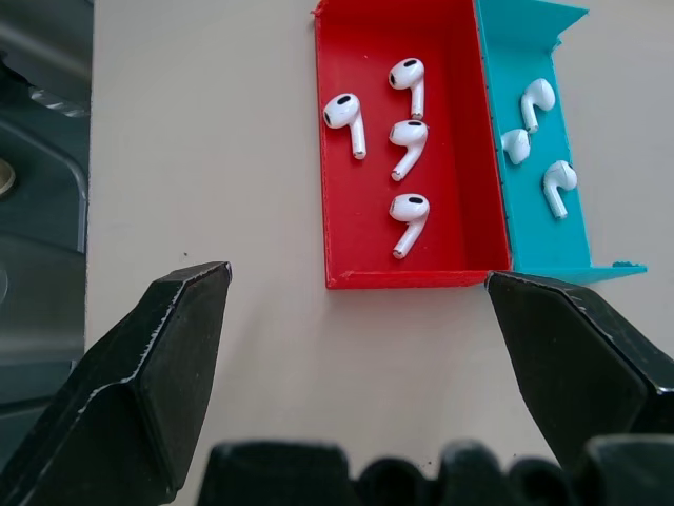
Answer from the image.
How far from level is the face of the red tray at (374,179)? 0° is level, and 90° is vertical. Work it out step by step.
Normal (right, down, forward): x=0.25, y=-0.24, z=-0.94
Up: x=0.23, y=-0.24, z=-0.94
Result: 1 degree.
